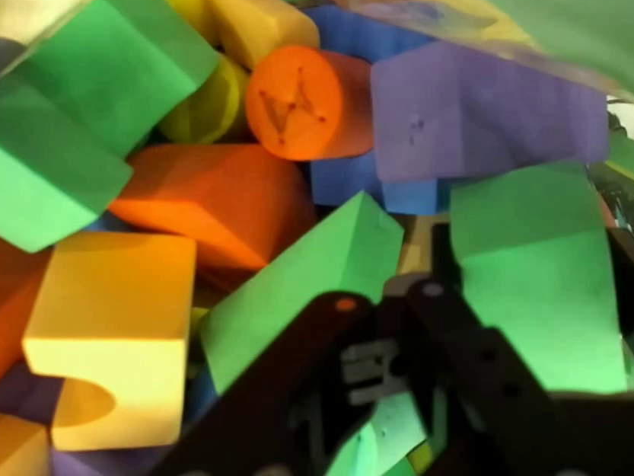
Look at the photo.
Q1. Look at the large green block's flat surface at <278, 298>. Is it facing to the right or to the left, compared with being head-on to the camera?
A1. To the left.

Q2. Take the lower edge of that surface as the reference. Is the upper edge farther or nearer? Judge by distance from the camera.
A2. Farther.

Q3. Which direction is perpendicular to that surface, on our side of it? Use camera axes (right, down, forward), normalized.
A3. [-0.59, -0.41, -0.69]

